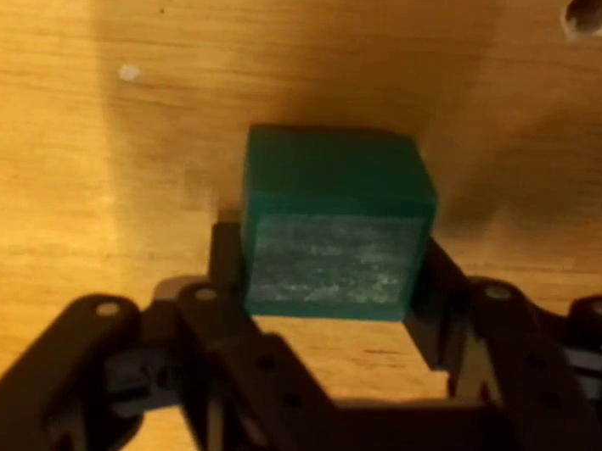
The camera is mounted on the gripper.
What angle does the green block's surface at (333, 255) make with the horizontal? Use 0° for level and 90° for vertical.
7°
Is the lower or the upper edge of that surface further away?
lower
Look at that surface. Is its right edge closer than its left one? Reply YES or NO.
NO
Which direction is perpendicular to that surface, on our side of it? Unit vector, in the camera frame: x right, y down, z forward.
x=0.09, y=0.54, z=-0.84
